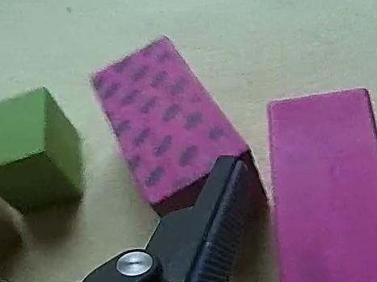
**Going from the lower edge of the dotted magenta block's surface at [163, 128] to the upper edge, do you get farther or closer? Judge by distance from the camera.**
Farther.

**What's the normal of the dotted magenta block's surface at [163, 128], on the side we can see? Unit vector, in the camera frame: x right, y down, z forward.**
[-0.36, -0.52, -0.78]

